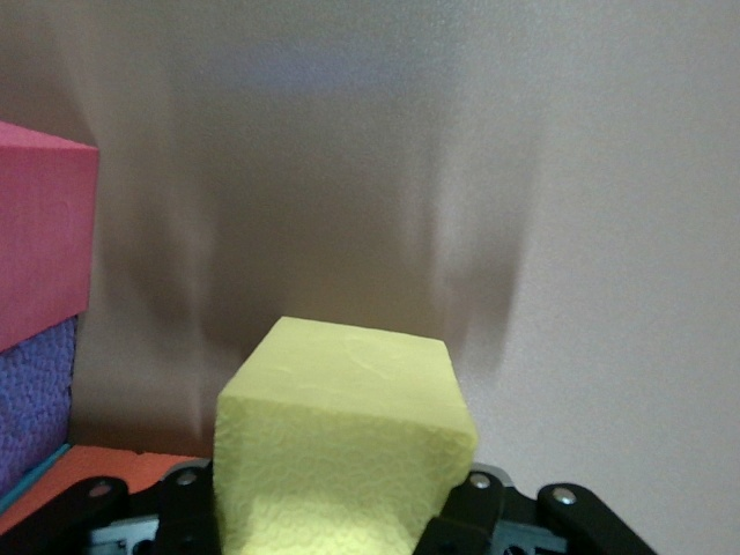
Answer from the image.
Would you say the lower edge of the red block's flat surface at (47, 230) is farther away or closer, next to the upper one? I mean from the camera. farther away
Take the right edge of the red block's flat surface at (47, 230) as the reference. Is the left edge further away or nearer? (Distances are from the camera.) nearer
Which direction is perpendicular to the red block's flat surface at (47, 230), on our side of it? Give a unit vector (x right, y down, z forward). x=0.97, y=0.25, z=0.00
